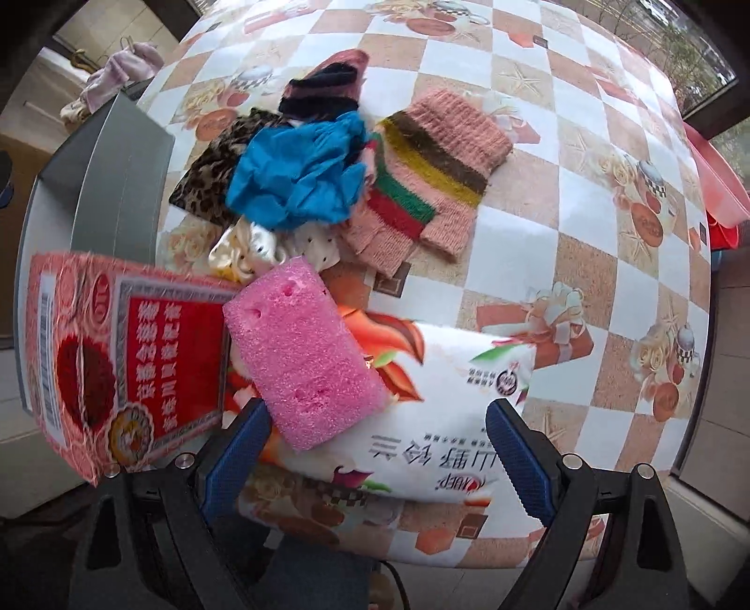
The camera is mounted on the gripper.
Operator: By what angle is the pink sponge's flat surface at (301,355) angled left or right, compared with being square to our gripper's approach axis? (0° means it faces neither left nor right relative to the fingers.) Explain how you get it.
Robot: Normal (right, down, forward): (0.03, -0.16, -0.99)
Fingers: (0.01, -0.20, 0.98)
Result: 2° right
